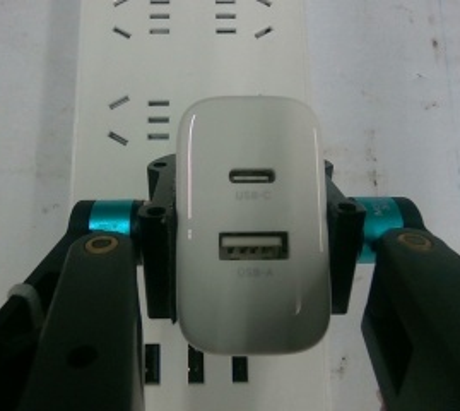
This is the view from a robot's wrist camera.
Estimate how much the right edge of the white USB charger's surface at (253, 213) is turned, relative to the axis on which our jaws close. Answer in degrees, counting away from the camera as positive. -4
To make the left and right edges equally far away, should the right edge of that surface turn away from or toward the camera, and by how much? Turn it 4° toward the camera
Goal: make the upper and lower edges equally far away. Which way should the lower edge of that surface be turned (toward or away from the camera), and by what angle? Turn it 8° away from the camera
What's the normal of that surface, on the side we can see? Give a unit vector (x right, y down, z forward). x=0.00, y=-0.16, z=-0.99
